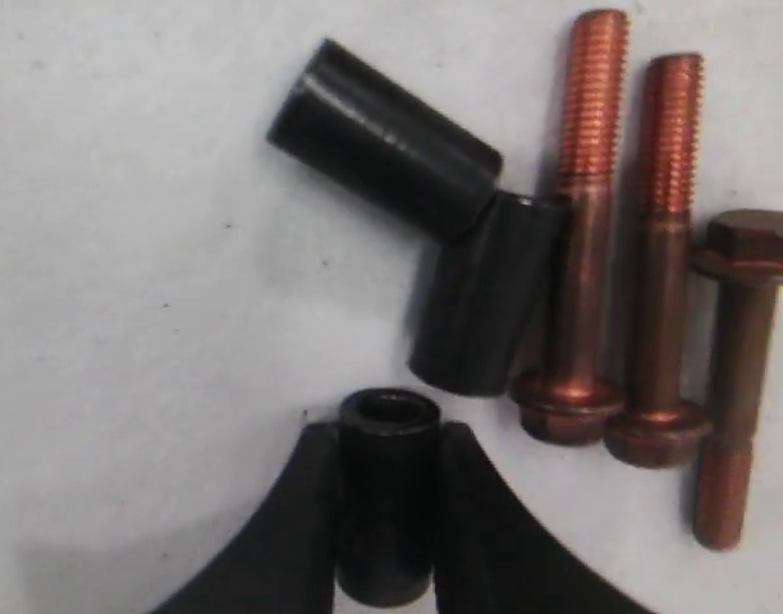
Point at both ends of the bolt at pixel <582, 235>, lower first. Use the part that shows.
<567, 445> and <600, 10>
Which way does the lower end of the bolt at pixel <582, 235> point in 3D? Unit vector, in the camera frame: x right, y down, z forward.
x=-0.01, y=0.97, z=0.25
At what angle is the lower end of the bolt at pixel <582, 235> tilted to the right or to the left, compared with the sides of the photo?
4 deg left.
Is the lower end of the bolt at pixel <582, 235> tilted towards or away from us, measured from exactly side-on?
Away.
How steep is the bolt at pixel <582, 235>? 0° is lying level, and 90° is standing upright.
7 deg.
